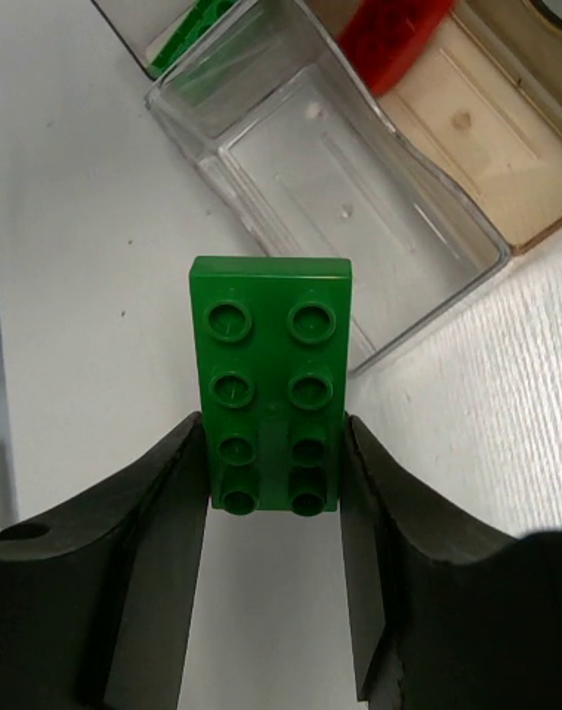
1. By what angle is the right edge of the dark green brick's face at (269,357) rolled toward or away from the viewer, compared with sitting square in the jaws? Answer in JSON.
{"direction": "toward", "degrees": 2}
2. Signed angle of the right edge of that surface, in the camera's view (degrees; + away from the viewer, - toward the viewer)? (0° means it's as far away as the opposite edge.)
-5
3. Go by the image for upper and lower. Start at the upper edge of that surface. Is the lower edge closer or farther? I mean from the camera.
farther
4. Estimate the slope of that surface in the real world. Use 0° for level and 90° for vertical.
36°
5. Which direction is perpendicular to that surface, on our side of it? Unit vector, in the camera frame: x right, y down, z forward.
x=-0.07, y=0.49, z=-0.87
